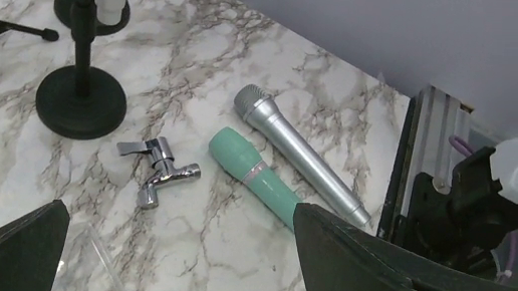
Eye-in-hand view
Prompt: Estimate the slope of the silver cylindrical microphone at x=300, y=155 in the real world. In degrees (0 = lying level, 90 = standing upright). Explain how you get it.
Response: Ends: upper x=240, y=90; lower x=364, y=225
Axis, lower to upper (right, down, forward): (-0.66, -0.74, 0.09)
Up: (0.37, -0.54, -0.76)
Result: 5°

